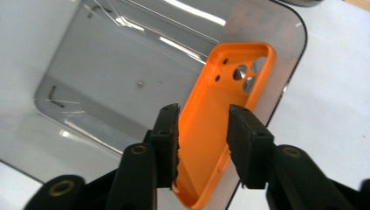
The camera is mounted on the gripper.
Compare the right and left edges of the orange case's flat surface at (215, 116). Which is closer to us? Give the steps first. Normal (right, down, forward): x=-0.71, y=-0.35, z=-0.60
Result: The right edge
